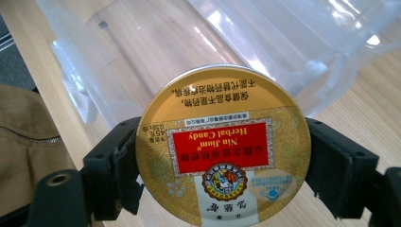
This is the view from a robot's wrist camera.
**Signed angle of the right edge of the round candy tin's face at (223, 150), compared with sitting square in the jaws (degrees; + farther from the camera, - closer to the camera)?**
-4

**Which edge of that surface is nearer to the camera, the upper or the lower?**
The upper edge.

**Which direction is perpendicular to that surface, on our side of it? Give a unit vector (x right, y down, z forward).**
(-0.06, 0.19, -0.98)

